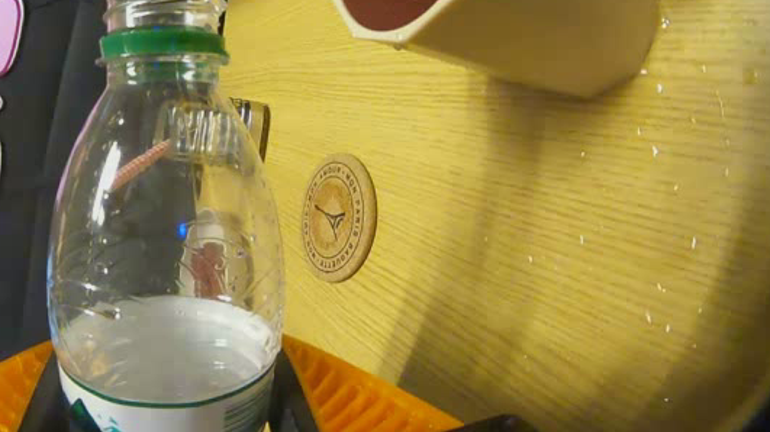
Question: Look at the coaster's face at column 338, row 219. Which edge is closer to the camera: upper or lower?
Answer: the lower edge

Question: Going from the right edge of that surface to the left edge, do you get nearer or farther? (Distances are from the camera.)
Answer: farther

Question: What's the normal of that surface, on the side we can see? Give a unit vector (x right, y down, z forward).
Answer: [-0.82, -0.10, -0.57]

